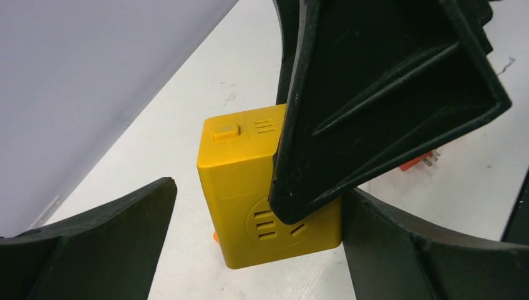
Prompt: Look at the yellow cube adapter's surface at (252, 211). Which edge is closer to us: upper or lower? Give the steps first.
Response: Normal (right, down, forward): [0.13, 0.40, -0.91]
Result: the upper edge

